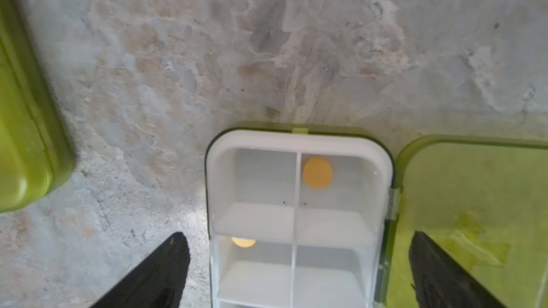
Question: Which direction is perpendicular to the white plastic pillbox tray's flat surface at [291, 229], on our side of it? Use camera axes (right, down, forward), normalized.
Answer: (-0.14, 0.41, -0.90)

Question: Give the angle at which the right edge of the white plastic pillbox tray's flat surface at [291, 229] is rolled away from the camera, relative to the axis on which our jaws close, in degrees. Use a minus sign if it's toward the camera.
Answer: -3

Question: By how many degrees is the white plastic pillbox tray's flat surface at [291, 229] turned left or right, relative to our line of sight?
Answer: 5° left

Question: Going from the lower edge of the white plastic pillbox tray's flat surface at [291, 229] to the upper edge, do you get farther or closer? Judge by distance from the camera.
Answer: Closer

